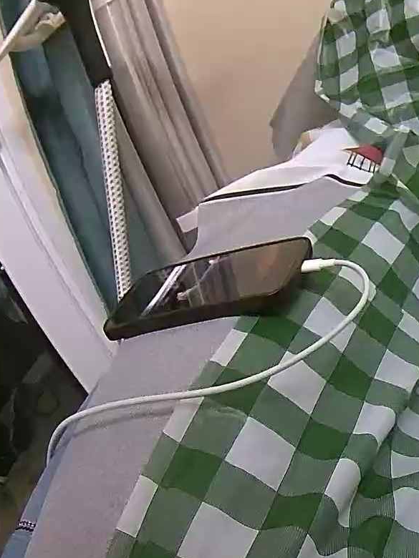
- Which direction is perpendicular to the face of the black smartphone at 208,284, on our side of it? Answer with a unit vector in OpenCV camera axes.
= (-0.39, -0.82, -0.42)
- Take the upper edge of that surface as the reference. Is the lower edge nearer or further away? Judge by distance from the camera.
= nearer
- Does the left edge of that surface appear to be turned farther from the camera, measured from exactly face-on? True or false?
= true
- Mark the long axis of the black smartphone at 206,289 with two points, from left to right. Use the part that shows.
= 102,320 and 313,265
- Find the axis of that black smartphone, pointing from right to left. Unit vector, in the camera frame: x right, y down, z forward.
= (-0.87, 0.18, 0.45)
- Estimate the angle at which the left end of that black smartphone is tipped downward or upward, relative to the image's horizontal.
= down by 15°
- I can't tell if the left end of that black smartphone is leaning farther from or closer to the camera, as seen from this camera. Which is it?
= farther
